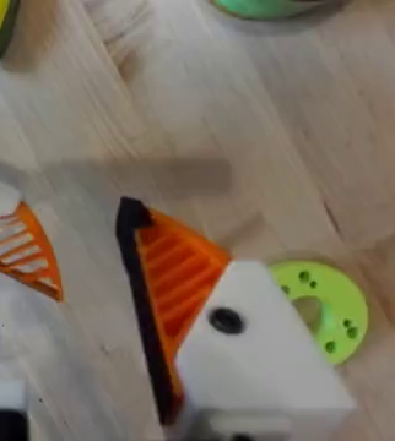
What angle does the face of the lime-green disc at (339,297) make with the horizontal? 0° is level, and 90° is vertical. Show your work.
Normal (right, down, forward): (0.25, 0.08, -0.96)
Up: (0.27, 0.08, -0.96)
Result: 1 degree
